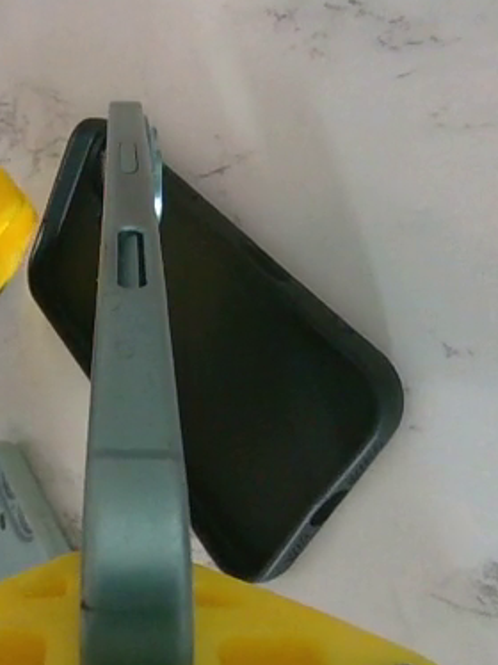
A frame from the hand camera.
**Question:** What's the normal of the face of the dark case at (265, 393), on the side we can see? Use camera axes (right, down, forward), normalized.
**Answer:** [-0.66, -0.04, -0.75]

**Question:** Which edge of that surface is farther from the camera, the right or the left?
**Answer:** the left edge

